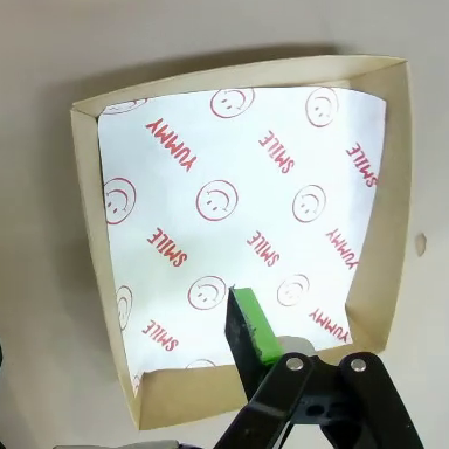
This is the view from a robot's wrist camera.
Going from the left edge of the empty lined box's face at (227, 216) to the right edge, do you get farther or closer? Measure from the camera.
Farther.
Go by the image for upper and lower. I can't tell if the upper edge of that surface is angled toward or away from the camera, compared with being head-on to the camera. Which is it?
Toward.
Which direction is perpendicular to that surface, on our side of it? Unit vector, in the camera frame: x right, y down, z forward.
(0.33, 0.38, -0.86)
